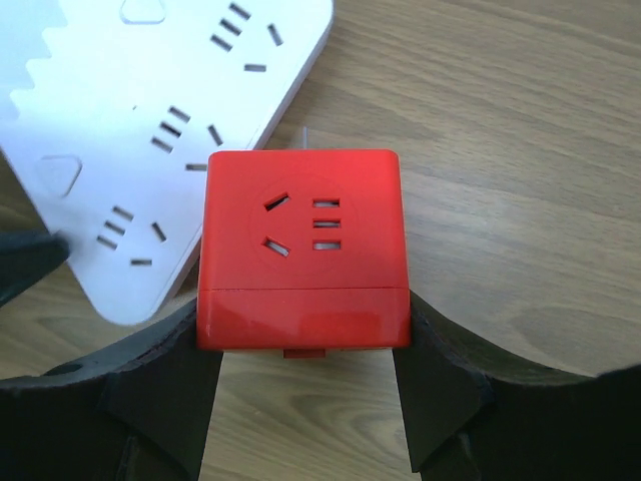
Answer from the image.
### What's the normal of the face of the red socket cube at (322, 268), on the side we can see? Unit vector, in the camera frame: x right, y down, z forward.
[0.01, -0.27, -0.96]

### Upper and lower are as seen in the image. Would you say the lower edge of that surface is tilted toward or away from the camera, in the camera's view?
Toward.

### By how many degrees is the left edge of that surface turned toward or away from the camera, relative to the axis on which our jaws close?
1 deg toward.

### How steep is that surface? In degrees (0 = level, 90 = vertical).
21 deg.

